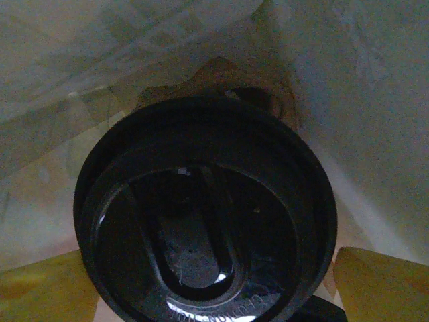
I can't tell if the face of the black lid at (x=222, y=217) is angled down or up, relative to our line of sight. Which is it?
Down
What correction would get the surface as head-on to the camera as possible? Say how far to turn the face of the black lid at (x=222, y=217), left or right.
Turn it 2° left
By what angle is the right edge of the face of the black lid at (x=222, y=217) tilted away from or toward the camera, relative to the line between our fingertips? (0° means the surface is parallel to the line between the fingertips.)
1° away from the camera
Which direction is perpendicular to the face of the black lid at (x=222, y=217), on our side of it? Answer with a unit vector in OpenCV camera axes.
x=0.01, y=0.25, z=-0.97
